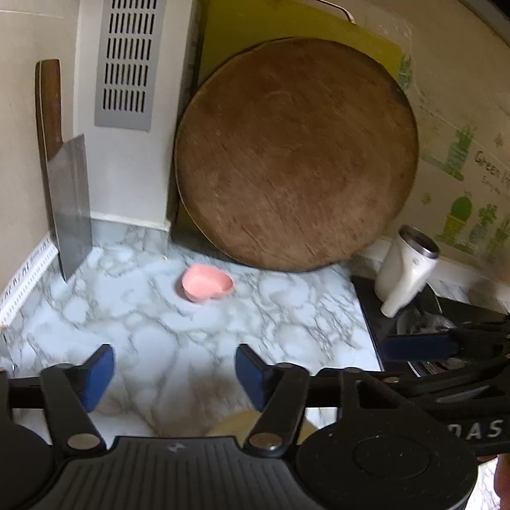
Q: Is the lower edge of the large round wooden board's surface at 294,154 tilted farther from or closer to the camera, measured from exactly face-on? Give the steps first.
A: Normal (right, down, forward): [0.15, 0.63, -0.76]
Result: Farther from the camera.
